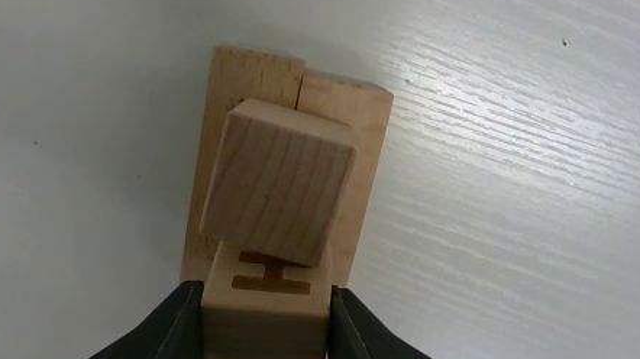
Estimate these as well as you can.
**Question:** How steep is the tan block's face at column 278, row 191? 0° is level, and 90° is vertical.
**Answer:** 4°

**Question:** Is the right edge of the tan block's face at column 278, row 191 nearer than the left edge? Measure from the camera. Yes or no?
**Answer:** Yes

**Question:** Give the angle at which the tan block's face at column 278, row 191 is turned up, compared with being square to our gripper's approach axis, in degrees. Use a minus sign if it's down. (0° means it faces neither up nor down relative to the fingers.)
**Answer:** 32

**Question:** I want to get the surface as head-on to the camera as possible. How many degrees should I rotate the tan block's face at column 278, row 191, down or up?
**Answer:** Turn it 15° up

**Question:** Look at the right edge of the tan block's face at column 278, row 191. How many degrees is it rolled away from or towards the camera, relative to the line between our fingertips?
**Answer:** 10° towards the camera

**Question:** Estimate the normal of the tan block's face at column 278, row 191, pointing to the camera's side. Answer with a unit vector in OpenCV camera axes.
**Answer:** [-0.08, 0.23, -0.97]

